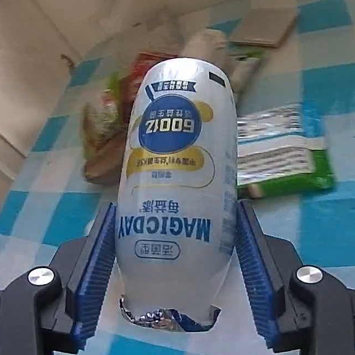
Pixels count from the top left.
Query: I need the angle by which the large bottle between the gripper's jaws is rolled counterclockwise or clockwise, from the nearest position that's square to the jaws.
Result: Clockwise by 5 degrees
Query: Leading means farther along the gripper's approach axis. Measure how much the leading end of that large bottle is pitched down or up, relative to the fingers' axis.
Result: Up by 57 degrees
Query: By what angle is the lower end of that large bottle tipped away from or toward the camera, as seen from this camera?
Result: Toward the camera by 8 degrees
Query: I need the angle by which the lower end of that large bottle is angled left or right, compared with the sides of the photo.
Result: Left by 4 degrees
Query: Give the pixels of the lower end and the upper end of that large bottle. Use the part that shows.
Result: (167, 328) and (186, 58)
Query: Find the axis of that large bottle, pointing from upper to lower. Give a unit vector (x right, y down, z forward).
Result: [-0.07, 0.98, -0.17]
